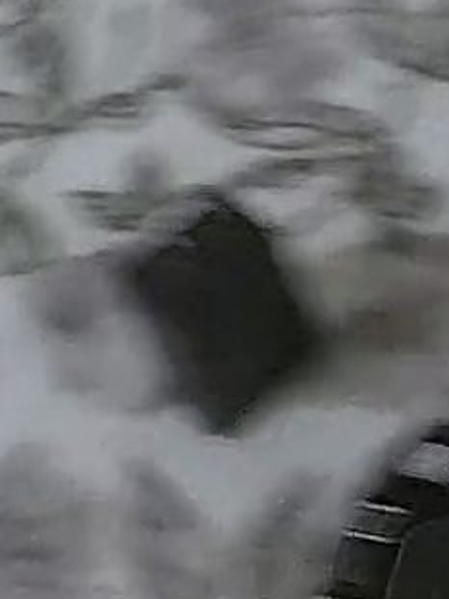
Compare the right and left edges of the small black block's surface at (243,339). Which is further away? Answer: The right edge.
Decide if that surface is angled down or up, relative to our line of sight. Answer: Down.
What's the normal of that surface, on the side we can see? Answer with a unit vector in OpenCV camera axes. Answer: [0.59, 0.49, -0.65]
